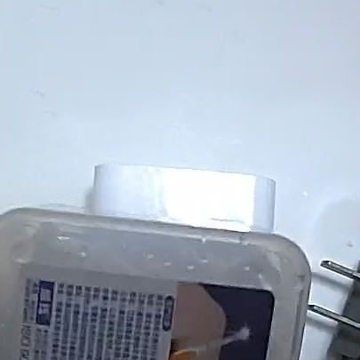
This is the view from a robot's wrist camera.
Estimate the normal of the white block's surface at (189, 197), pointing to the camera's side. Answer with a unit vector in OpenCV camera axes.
(0.08, -0.17, -0.98)

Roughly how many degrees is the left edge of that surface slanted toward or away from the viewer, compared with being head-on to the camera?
toward the viewer by 6 degrees

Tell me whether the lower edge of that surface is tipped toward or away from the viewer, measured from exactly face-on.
toward the viewer

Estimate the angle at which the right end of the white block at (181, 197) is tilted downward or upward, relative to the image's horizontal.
downward by 4 degrees

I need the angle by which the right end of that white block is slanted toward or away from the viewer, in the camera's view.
away from the viewer by 4 degrees

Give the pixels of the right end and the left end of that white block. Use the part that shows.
(274, 205) and (88, 190)

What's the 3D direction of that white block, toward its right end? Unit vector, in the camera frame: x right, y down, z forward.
(0.99, 0.08, 0.07)

